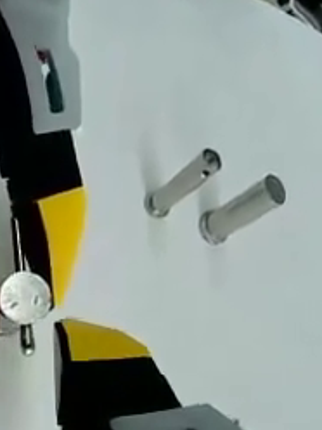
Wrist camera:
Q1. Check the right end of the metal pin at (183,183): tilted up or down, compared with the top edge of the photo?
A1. up

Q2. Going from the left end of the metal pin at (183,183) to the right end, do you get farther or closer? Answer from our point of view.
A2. closer

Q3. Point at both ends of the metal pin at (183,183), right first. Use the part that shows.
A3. (218,154) and (147,212)

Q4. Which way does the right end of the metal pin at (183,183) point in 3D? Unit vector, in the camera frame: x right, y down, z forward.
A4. [0.51, -0.35, -0.78]

